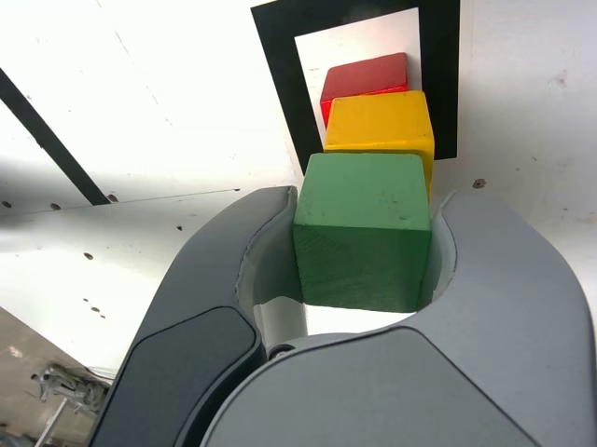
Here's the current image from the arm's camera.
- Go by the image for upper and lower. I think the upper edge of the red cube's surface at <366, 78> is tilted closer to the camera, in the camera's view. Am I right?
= Nope
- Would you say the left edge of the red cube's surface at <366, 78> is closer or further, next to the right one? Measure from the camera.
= Further
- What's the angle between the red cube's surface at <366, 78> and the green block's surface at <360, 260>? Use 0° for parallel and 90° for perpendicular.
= 81 deg
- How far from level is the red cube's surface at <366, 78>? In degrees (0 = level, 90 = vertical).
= 89 deg
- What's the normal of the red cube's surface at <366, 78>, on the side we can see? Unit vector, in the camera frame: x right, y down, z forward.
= [-0.25, -0.70, -0.66]
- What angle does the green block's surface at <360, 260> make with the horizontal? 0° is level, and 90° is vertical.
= 8 deg
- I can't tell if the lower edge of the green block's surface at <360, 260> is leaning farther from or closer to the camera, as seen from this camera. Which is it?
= Farther
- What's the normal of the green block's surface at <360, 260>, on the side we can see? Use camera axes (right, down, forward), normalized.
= [-0.18, 0.59, -0.79]
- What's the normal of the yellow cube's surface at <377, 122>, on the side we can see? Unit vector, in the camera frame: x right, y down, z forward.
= [-0.18, -0.69, -0.70]
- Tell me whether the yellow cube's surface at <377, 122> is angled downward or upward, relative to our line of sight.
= Up
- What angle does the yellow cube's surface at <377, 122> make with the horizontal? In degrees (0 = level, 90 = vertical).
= 88 deg
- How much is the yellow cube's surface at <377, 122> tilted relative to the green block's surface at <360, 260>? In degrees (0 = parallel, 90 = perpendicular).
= 79 deg
